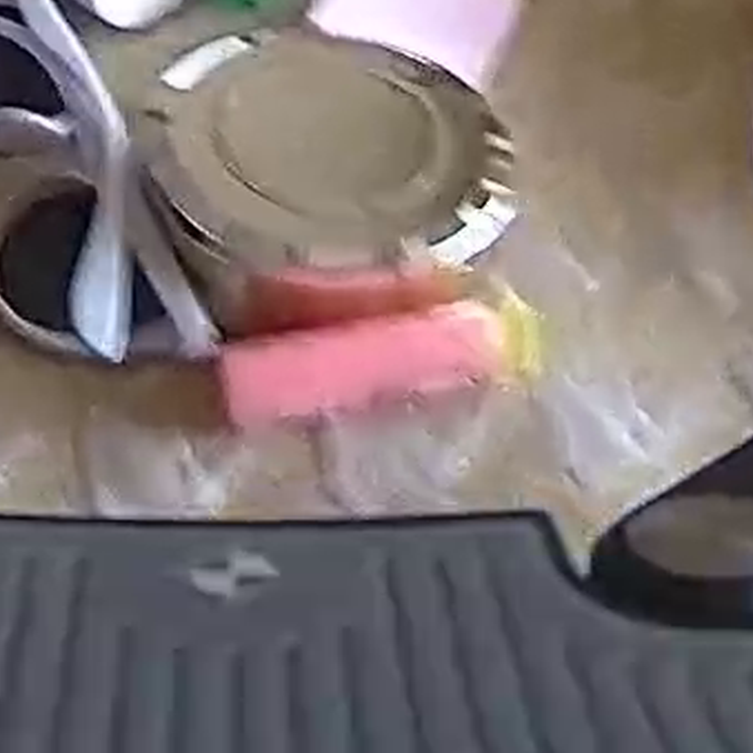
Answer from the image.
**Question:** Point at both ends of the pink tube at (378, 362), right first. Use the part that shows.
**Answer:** (535, 329) and (220, 391)

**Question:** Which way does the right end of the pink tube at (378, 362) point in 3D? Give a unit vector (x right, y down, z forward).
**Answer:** (0.95, -0.19, 0.23)

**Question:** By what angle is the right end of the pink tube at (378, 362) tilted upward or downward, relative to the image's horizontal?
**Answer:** up by 11 degrees

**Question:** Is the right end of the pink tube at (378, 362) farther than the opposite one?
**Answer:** yes

